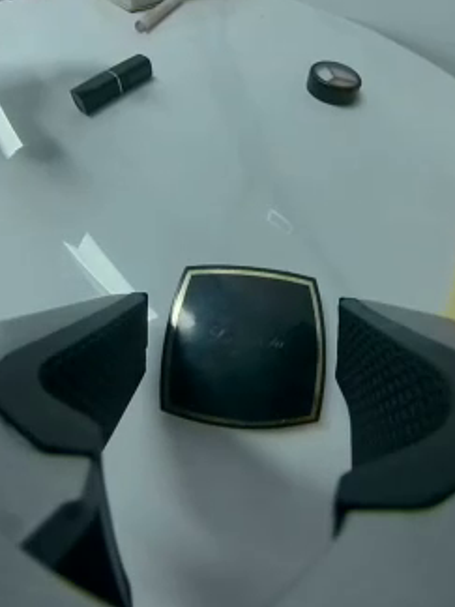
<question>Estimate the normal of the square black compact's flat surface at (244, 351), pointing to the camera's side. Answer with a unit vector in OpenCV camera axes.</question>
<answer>x=0.01, y=-0.21, z=-0.98</answer>
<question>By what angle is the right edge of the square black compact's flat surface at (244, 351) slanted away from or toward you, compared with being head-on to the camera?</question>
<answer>Away by 4 deg.</answer>
